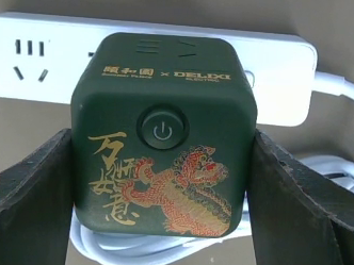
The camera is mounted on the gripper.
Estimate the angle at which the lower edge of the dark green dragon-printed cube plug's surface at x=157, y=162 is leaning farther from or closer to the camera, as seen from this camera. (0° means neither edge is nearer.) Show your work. Normal (right, down, forward): x=0.02, y=0.41, z=-0.91
Result: Farther by 28°
